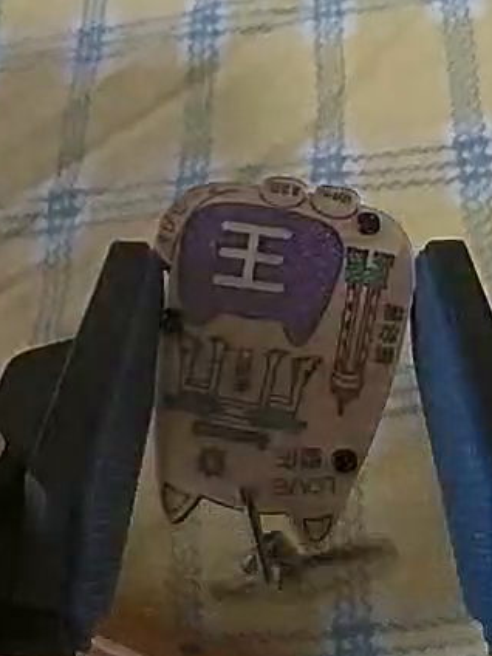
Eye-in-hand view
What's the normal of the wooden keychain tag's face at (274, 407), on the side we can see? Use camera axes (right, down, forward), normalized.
[0.01, 0.17, -0.99]
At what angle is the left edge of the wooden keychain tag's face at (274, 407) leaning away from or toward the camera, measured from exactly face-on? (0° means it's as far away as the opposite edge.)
Toward by 2°.
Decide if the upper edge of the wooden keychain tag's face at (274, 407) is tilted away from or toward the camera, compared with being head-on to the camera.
Toward.
